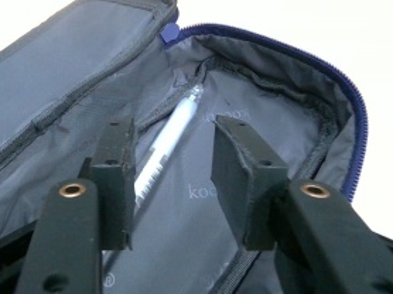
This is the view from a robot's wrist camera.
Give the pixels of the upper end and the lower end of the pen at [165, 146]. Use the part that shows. [199, 83] and [130, 209]
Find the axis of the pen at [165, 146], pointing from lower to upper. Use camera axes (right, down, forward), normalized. x=0.39, y=-0.80, z=0.47
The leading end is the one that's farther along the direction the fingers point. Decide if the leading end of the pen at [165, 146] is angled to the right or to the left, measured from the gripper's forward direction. Right
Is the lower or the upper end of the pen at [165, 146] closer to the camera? Lower
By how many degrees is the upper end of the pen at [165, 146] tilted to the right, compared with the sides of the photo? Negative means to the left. 29
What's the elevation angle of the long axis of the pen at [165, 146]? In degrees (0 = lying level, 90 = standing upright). 0 degrees
